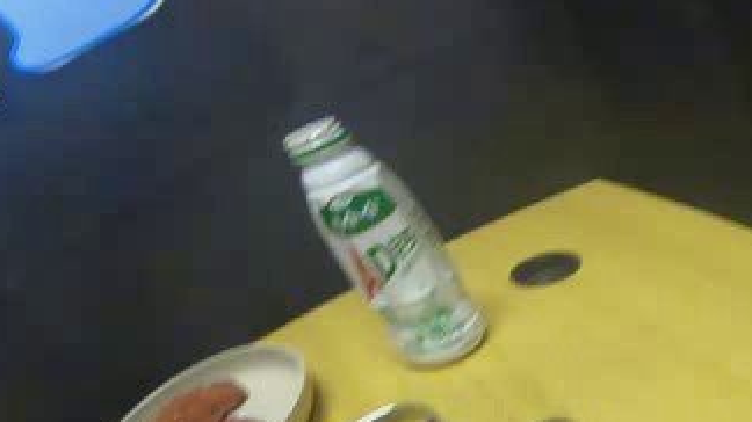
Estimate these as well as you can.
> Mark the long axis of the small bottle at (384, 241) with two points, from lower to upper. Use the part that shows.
(452, 363) and (309, 124)
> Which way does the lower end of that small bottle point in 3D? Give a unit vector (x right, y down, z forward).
[0.42, 0.88, 0.20]
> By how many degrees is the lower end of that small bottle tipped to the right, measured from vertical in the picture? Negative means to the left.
31
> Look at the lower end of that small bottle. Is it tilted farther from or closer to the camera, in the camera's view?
Farther.
